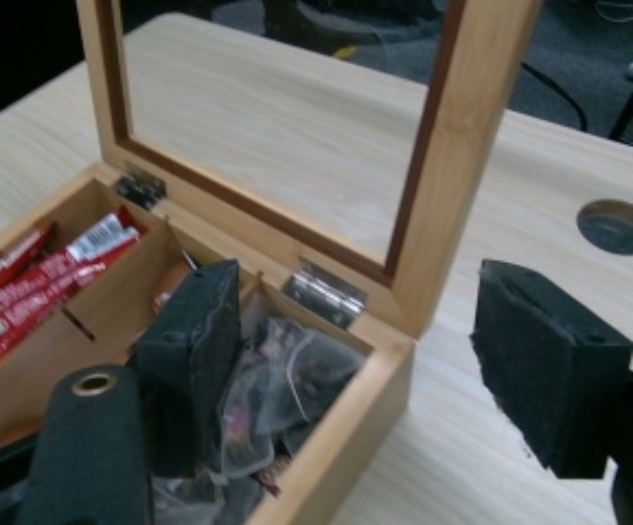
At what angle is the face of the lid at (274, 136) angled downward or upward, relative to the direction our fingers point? 11° downward.
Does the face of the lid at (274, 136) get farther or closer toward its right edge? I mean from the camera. Closer.
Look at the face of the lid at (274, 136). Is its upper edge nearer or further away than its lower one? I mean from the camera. Nearer.
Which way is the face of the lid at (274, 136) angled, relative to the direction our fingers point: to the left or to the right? To the left.
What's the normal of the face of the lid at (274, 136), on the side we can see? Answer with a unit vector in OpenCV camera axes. (-0.57, 0.39, -0.72)
